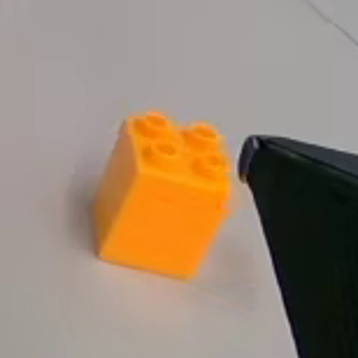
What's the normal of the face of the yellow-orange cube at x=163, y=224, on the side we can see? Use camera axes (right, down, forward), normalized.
[0.14, 0.59, -0.79]
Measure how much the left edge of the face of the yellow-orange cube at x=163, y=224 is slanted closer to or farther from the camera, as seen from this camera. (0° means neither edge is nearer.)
Closer to the camera by 9 degrees.
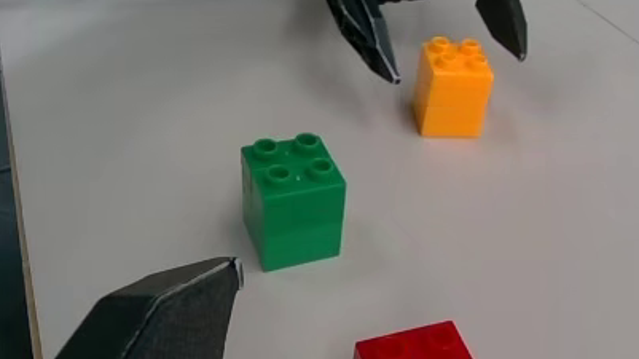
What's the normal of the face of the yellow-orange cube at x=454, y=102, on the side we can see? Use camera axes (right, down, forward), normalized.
[0.09, 0.63, -0.77]
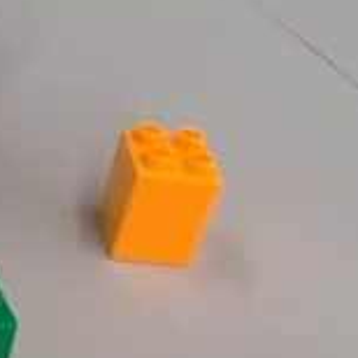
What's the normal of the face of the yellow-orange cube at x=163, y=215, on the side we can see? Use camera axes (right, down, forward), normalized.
[0.25, 0.53, -0.81]
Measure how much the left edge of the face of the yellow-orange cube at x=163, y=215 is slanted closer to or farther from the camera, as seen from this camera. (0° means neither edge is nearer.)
Closer to the camera by 17 degrees.
